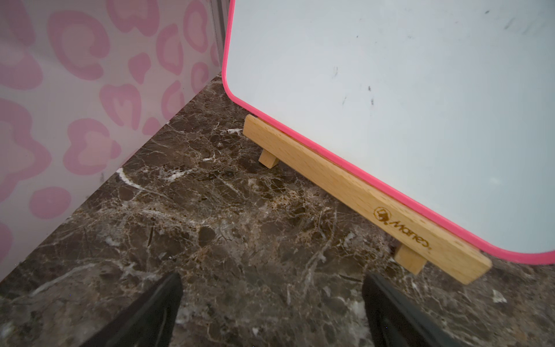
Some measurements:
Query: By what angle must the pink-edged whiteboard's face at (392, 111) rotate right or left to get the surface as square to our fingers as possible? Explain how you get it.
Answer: Normal (right, down, forward): x=-0.57, y=0.28, z=-0.77
Fingers: x=-0.03, y=-0.45, z=0.89
Result: turn it 37° right
